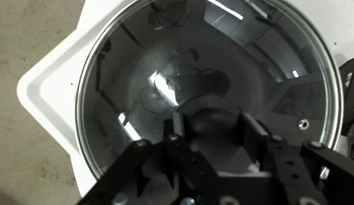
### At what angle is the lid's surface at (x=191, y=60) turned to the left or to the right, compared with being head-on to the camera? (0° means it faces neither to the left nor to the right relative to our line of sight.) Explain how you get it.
Normal (right, down, forward): x=0.01, y=0.10, z=-0.99
Result: To the right by 5 degrees

